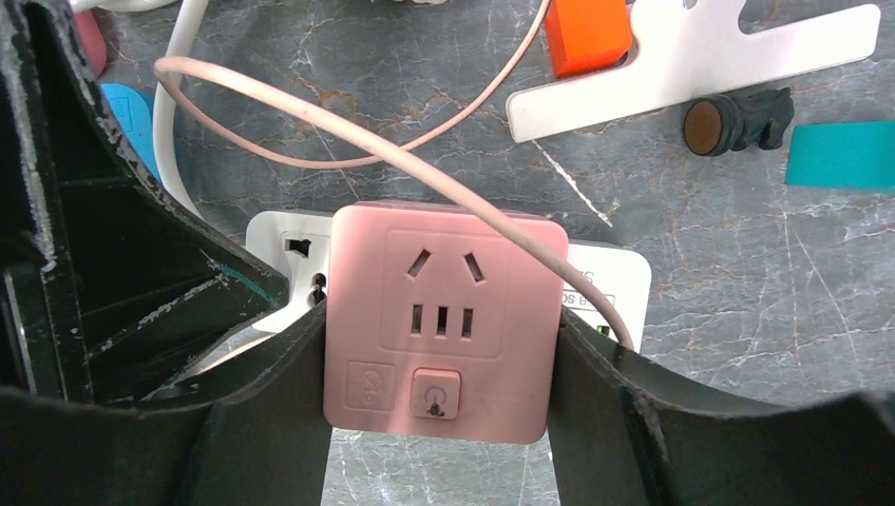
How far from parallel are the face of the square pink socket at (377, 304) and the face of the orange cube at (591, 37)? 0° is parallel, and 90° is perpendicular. 3°
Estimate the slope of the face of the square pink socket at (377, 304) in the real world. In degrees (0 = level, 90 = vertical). 1°
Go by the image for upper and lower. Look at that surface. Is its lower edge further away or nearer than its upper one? Further away
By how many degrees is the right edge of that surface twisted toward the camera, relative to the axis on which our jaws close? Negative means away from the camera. 2
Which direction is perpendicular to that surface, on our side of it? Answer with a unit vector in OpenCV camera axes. [-0.03, 0.09, -1.00]
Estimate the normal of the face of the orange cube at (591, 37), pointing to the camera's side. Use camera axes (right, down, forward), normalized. [-0.06, 0.14, -0.99]
